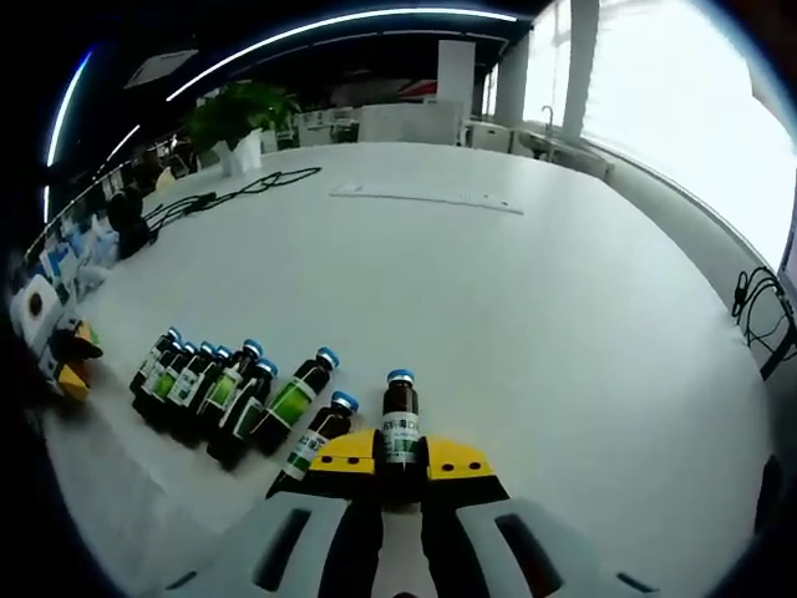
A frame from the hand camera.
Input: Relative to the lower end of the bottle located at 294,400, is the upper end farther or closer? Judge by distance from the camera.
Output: farther
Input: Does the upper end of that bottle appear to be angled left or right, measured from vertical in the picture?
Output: right
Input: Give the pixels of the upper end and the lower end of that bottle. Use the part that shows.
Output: 332,352 and 257,448
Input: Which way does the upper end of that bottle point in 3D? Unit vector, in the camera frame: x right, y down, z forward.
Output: (0.46, -0.59, 0.66)
